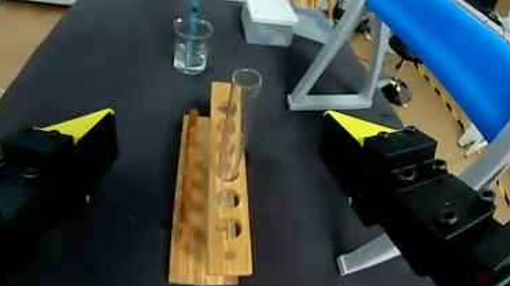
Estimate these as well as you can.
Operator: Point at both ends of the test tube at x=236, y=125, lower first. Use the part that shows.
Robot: x=224, y=181 and x=248, y=69
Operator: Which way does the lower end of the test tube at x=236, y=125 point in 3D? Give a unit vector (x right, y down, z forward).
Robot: x=-0.17, y=0.60, z=0.78
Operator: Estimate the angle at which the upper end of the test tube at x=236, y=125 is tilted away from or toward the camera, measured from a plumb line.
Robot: 0°
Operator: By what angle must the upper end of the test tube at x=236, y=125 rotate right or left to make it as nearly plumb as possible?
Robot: turn it 2° right
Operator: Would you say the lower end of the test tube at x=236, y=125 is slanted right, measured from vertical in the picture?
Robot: no
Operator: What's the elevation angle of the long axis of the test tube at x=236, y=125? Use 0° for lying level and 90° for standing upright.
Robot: 88°
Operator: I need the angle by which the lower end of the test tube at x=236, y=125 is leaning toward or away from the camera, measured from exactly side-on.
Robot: 51° away
